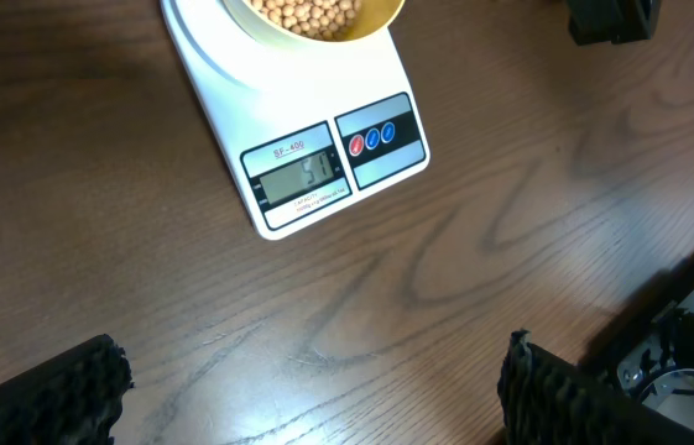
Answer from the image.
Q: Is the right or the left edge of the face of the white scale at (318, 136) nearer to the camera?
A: The left edge
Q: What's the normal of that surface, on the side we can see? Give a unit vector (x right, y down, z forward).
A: [0.48, 0.04, -0.88]
